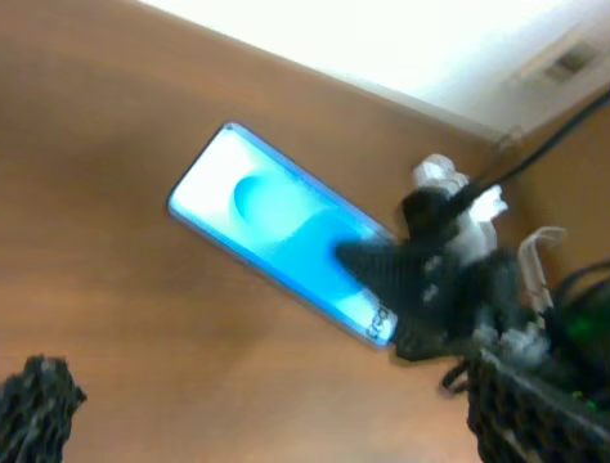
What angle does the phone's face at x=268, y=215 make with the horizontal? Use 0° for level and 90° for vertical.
8°.
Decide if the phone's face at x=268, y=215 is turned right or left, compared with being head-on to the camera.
Right.
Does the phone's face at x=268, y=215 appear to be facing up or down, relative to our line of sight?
Up.
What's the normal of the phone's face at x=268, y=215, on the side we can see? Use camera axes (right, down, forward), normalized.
[0.47, -0.36, -0.81]
